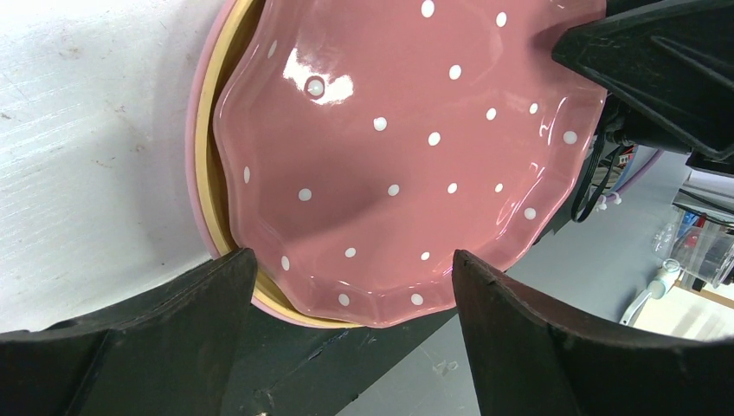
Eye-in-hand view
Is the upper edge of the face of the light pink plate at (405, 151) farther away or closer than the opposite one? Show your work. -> Normal (right, down, forward): [0.41, 0.43, -0.80]
Result: Closer.
